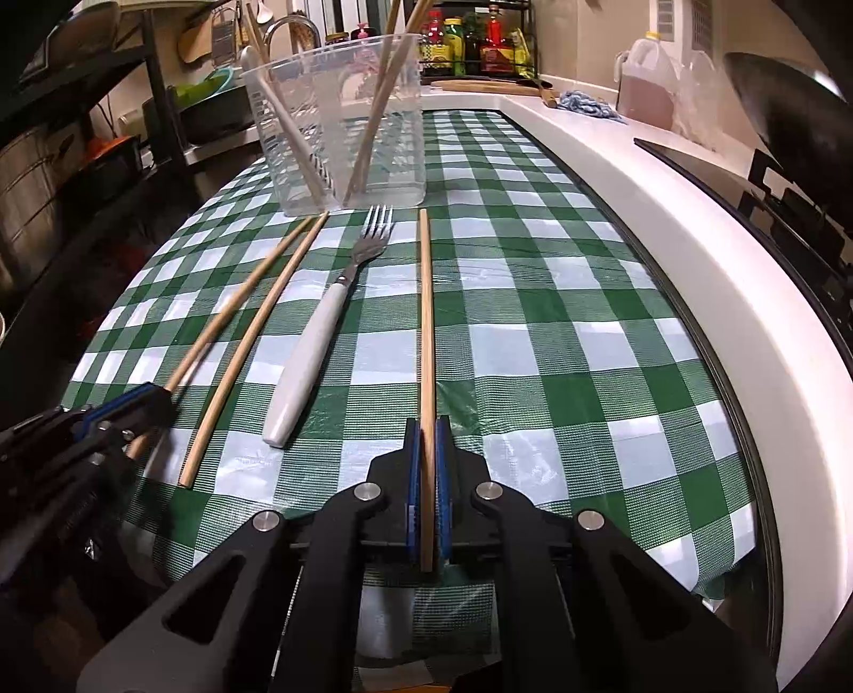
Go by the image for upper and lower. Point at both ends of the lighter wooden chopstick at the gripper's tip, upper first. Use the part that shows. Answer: (x=425, y=208) and (x=429, y=571)
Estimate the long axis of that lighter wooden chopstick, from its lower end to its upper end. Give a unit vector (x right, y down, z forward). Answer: (-0.01, -0.74, 0.67)
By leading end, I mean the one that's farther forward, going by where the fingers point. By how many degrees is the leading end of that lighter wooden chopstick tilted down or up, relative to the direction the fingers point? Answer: 33° up
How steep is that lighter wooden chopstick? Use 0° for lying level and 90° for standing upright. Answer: 2°
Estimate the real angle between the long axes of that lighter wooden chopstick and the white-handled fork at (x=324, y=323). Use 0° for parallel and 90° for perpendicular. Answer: 9°
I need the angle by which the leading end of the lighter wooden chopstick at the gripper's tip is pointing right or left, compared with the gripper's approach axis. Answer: 0°
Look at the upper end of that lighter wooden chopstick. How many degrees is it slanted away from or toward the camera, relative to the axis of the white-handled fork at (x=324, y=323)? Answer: 0°
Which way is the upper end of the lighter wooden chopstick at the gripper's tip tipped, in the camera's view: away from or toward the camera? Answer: away
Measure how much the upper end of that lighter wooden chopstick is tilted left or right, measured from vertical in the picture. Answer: 1° left
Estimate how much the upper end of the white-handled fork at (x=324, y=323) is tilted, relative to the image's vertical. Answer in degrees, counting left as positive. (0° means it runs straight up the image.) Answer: -27
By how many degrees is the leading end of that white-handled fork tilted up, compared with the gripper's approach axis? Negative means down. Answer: 32
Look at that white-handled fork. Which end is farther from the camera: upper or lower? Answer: upper
